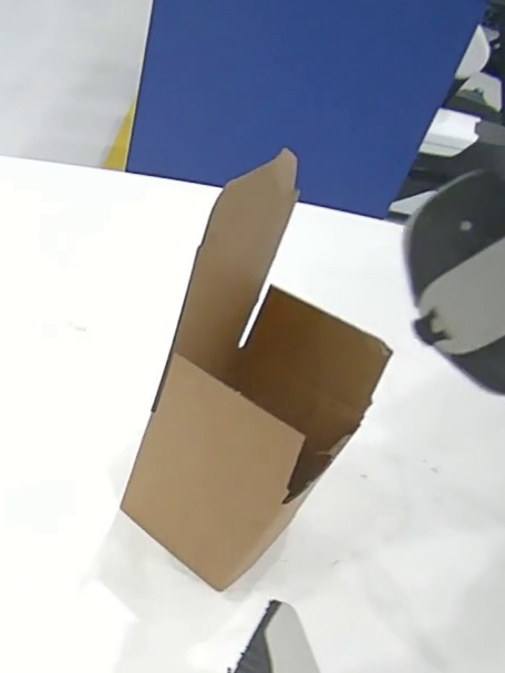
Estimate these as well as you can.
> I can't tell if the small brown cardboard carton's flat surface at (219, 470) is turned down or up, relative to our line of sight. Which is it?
Down.
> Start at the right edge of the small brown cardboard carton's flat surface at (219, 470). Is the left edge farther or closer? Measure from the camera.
Farther.
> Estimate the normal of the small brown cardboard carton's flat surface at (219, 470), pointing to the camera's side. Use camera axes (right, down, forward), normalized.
x=-0.50, y=0.29, z=-0.82
